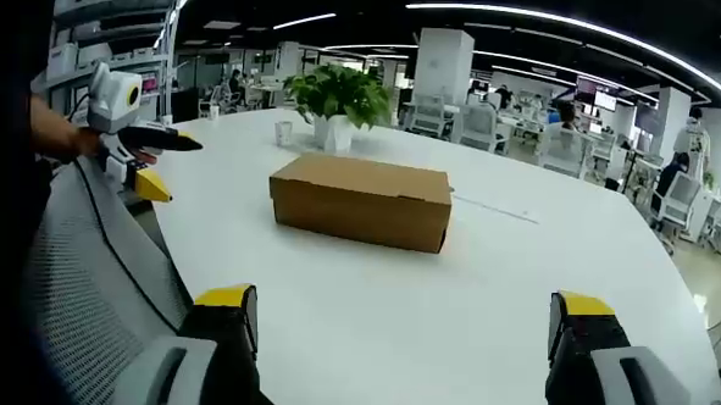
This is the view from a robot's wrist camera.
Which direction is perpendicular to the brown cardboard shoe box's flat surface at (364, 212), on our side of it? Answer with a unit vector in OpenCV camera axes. [-0.25, 0.44, -0.86]
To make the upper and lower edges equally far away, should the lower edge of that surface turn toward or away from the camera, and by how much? Turn it toward the camera by 29 deg
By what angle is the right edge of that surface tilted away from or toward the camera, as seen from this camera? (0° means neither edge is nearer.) Toward the camera by 16 deg
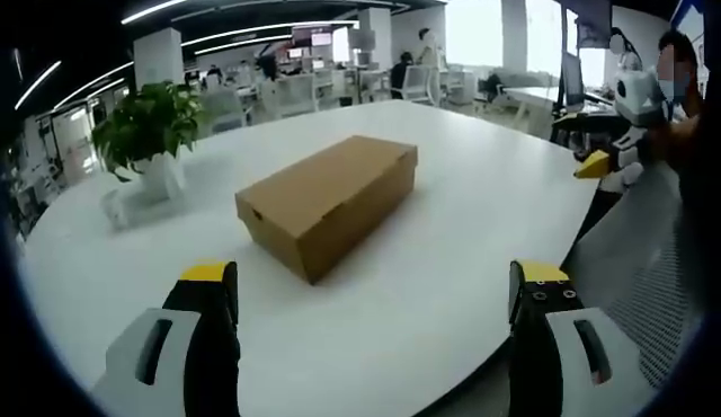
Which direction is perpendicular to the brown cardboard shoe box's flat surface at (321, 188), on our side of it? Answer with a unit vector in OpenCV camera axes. [-0.06, -0.80, -0.59]
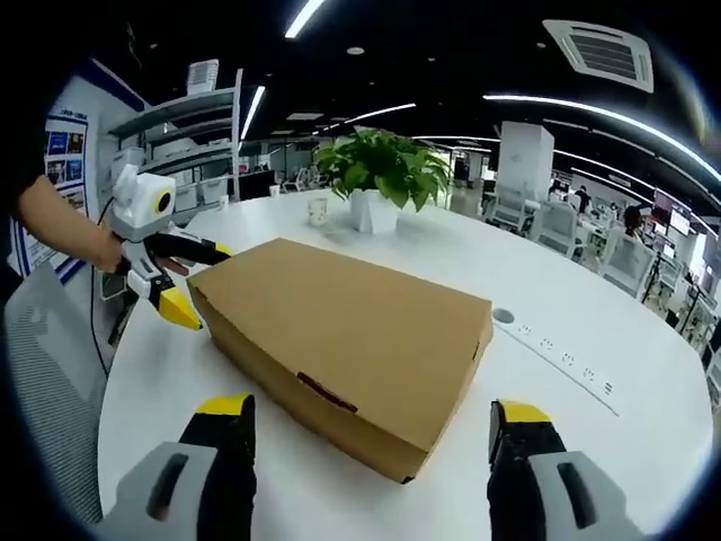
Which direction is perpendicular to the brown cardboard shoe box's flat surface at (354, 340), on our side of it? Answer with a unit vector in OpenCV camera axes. [0.00, -0.90, -0.44]
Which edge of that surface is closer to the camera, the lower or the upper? The lower edge
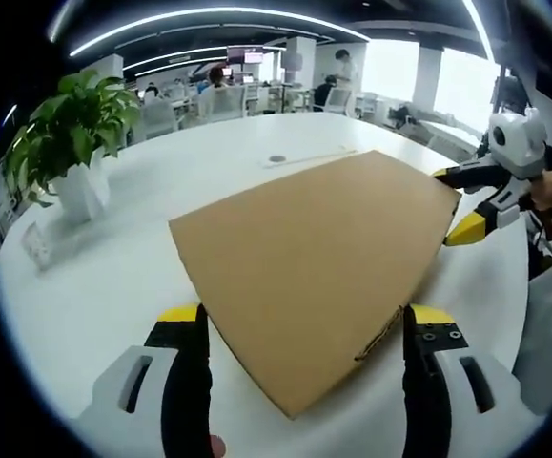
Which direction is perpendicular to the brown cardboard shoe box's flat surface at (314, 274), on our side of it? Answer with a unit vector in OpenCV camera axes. [0.01, -0.73, -0.68]
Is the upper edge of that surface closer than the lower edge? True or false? False
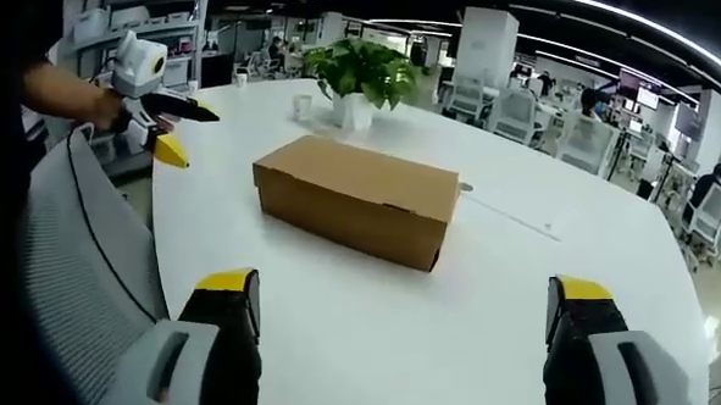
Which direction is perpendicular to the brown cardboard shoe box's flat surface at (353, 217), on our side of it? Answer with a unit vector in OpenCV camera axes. [-0.41, 0.50, -0.76]
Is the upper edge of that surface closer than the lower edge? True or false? True
